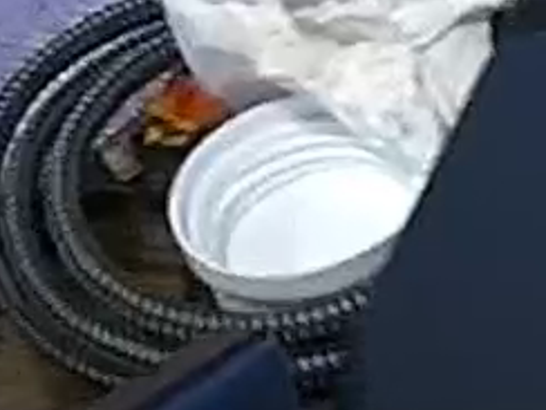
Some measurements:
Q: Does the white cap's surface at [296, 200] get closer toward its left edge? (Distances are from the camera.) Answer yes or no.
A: No.
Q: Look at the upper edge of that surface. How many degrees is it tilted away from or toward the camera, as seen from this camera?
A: 40° away from the camera.
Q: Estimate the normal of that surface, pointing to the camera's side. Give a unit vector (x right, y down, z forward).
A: [-0.38, -0.59, -0.71]
